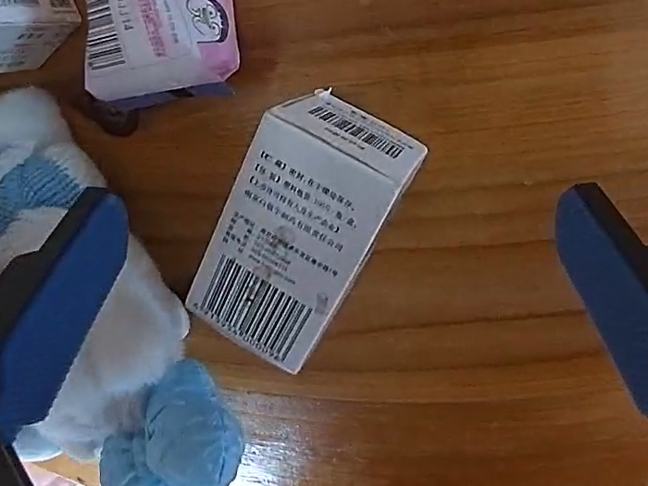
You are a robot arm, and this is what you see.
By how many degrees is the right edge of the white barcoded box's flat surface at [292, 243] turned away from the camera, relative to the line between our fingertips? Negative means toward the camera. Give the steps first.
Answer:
Normal (right, down, forward): (-0.32, 0.36, -0.88)
Line between the fingertips: (1.00, 0.01, -0.03)
Result: -17
